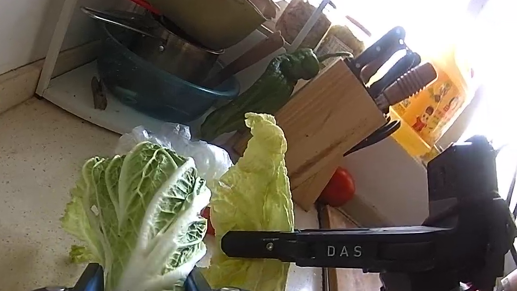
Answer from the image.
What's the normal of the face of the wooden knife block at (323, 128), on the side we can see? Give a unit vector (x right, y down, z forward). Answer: [-0.19, 0.31, -0.93]
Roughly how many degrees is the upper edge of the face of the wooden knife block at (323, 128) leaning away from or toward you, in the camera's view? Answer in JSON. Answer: {"direction": "toward", "degrees": 15}
